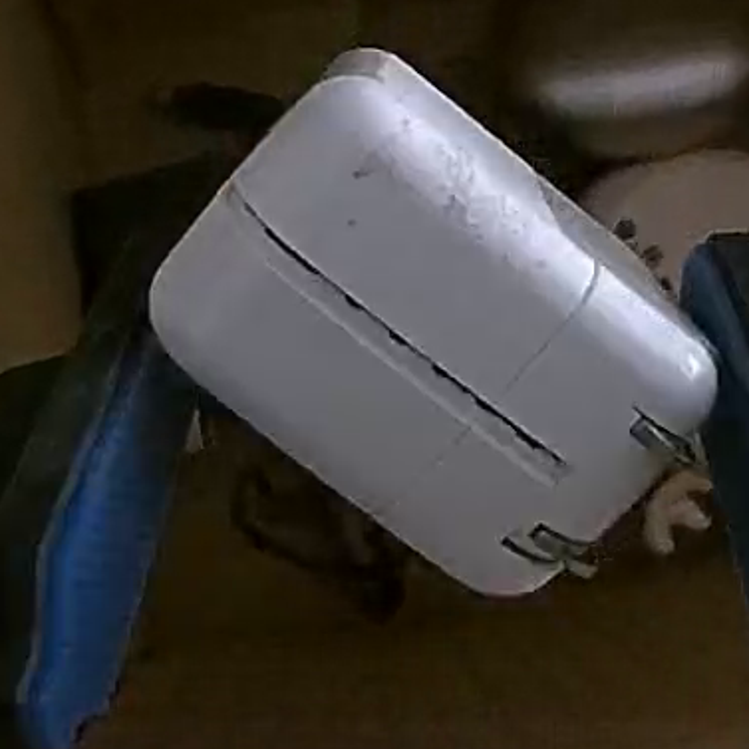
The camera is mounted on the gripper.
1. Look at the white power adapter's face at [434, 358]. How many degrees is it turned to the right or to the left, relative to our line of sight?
3° to the left
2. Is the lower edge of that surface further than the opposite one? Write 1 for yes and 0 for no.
1
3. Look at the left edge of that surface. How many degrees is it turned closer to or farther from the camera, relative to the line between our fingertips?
3° farther from the camera
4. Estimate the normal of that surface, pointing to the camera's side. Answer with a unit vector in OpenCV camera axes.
x=-0.10, y=0.39, z=-0.92
